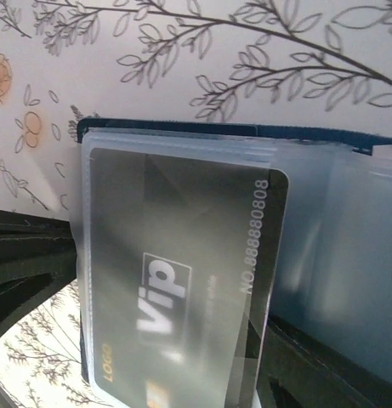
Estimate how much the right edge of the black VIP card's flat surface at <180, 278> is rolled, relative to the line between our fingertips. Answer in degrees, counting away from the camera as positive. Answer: -34
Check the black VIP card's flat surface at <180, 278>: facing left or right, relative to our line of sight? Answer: Left.
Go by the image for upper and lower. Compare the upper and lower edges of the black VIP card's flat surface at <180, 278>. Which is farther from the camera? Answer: The lower edge.
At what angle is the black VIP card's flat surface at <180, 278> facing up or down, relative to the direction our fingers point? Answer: Up by 9°.
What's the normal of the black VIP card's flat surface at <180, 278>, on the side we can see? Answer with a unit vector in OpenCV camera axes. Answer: [-0.40, 0.23, -0.89]
